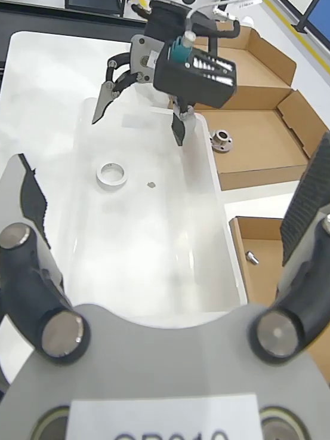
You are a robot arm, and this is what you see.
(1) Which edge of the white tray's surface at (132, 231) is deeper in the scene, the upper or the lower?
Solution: The upper edge.
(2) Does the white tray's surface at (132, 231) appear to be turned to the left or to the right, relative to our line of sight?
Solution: To the right.
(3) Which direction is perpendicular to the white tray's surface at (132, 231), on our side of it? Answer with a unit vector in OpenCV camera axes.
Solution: [0.26, -0.37, -0.89]
